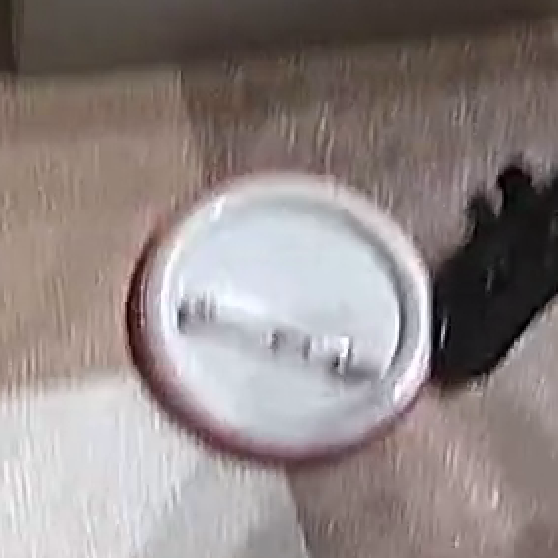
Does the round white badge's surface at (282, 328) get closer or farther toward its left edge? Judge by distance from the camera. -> Closer.
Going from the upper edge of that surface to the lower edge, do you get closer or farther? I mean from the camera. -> Closer.
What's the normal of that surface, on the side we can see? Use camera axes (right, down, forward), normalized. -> (0.20, -0.28, -0.94)
